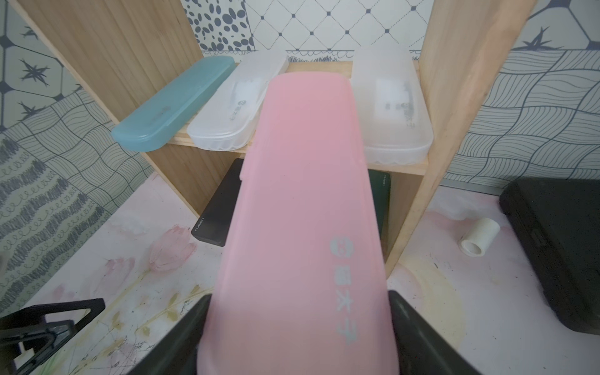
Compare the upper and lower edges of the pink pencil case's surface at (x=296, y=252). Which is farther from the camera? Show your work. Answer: Normal (right, down, forward): (0.00, -0.59, -0.81)
Result: the upper edge
